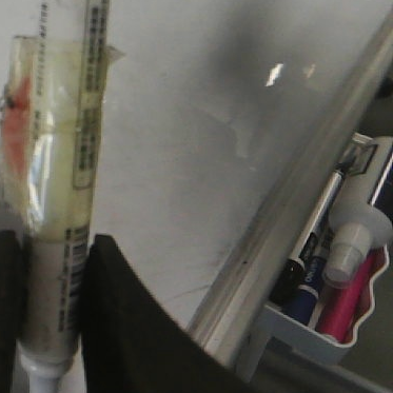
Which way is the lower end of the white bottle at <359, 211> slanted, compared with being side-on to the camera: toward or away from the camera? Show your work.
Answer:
Ends: lower <339, 288>; upper <378, 134>
Axis, upper to lower (right, down, forward): [-0.36, 0.71, -0.60]
Result: toward the camera
